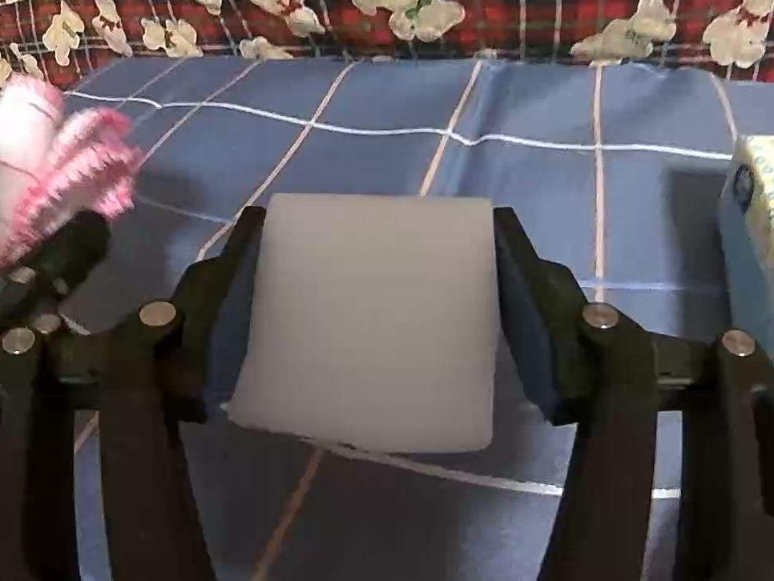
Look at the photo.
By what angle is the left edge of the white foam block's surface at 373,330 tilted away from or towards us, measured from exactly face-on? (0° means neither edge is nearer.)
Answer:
away from us by 7 deg
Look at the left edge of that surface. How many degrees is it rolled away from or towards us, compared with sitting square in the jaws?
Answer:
away from us by 7 deg
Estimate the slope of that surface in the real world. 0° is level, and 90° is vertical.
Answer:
24 deg
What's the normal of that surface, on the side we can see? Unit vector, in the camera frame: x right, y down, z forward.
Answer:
[-0.09, -0.21, -0.97]
